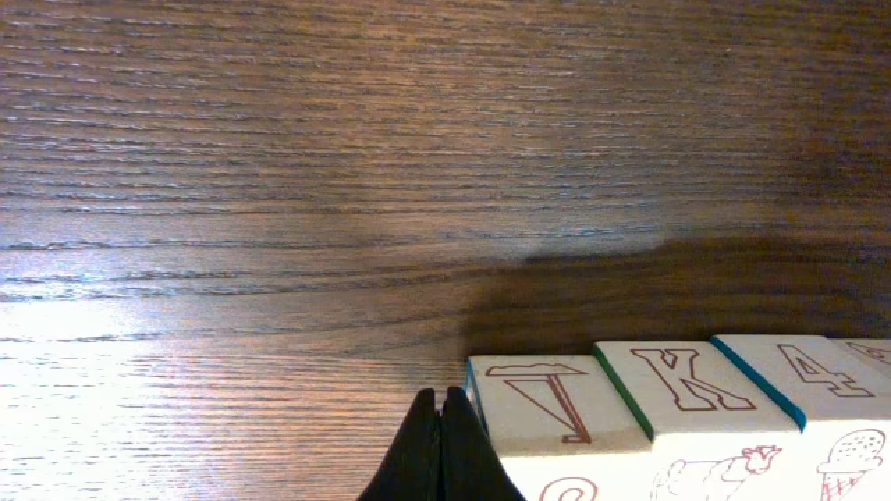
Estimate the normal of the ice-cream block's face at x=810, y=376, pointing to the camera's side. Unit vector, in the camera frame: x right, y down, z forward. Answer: [0.07, -0.92, -0.39]
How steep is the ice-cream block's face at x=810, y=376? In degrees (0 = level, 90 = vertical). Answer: 89 deg
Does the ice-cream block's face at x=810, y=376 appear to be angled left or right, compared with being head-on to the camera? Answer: Right
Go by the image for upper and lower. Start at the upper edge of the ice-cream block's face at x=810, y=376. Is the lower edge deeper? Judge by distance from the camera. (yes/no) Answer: No
